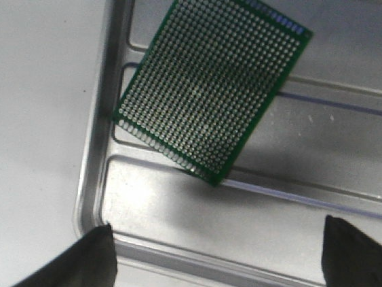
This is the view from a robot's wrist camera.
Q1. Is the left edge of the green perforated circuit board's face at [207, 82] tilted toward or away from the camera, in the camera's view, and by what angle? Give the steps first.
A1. Normal (right, down, forward): (-0.22, 0.06, -0.97)
Result: Away by 10°

